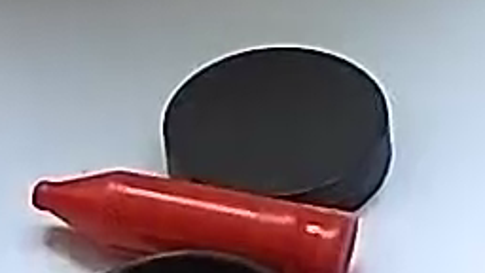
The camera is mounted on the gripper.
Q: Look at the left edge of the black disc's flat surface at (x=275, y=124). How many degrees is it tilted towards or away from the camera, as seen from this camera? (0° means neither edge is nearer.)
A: 5 degrees away
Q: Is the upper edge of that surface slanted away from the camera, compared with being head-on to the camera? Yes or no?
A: yes
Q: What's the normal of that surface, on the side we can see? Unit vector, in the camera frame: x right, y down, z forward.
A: (-0.07, -0.70, -0.71)
